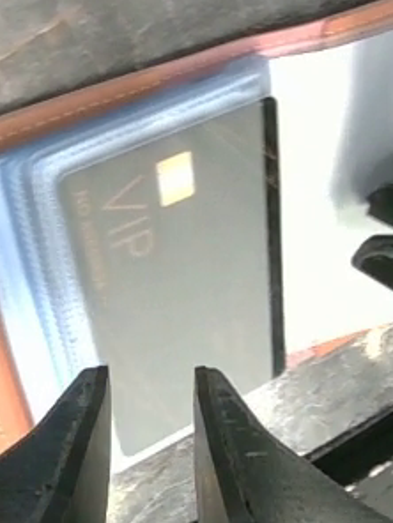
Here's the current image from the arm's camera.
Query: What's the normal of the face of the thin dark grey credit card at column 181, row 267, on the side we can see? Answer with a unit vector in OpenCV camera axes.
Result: [0.55, 0.44, -0.71]
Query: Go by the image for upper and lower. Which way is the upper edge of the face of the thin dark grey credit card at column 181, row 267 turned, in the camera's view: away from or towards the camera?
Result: towards the camera
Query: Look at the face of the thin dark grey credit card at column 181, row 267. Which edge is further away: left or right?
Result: the right edge
